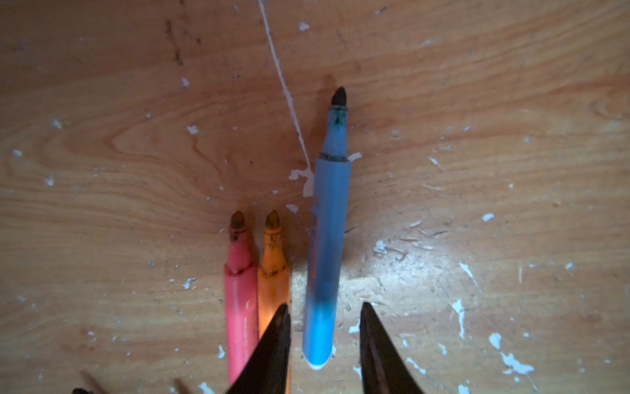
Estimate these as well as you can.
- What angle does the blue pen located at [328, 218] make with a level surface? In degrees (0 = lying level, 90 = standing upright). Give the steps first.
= Ends: upper [340, 87]; lower [315, 369]
Axis, lower to upper (right, down, forward): [0.08, -0.97, -0.23]
Up: [-0.07, 0.27, -0.96]
Result: 3°
